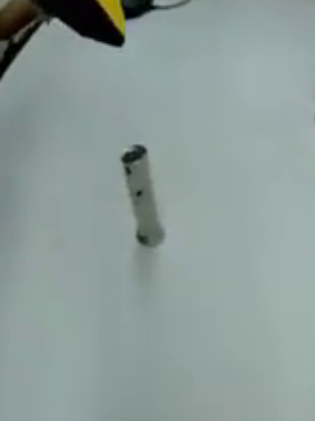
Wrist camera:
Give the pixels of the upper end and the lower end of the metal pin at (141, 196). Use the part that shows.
(132, 146) and (153, 246)
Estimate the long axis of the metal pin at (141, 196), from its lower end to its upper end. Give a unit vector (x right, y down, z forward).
(-0.15, -0.65, -0.74)
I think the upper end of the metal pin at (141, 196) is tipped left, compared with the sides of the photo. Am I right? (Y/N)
Y
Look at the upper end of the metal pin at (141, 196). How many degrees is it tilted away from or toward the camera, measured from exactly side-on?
toward by 47°
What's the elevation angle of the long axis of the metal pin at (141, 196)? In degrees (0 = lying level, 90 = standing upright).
89°
